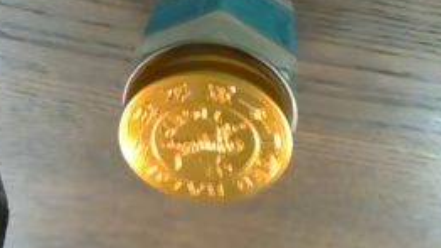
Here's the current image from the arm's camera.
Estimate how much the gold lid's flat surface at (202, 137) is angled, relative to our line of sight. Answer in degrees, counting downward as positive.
40
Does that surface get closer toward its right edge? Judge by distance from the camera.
yes
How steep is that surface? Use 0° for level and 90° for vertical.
2 degrees
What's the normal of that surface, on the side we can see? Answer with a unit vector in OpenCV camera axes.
(-0.09, 0.62, -0.78)
